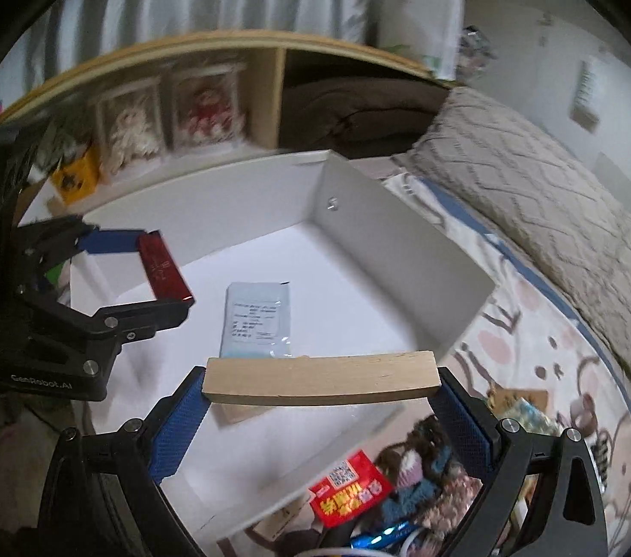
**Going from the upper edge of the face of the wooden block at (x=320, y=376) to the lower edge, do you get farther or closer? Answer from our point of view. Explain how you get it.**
Normal (right, down, forward): (-0.04, -0.70, -0.71)
Result: Closer

